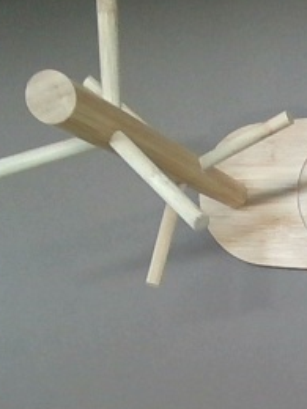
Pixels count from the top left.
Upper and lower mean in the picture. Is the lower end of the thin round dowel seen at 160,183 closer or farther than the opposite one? closer
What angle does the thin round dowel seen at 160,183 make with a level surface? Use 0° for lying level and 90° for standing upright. 18 deg
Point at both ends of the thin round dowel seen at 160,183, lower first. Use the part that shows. 204,227 and 113,135
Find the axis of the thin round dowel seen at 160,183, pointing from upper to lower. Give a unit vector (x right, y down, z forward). x=0.52, y=0.56, z=-0.65
